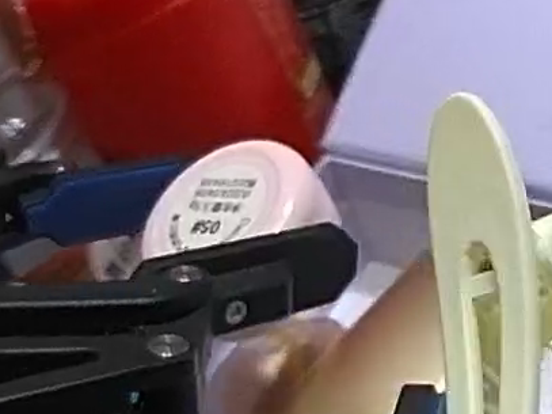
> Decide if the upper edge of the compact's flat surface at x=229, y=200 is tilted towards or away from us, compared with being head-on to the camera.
Away
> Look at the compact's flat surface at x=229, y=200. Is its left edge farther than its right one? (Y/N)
Y
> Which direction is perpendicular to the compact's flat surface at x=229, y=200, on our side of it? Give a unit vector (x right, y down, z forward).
(-0.45, -0.59, -0.67)
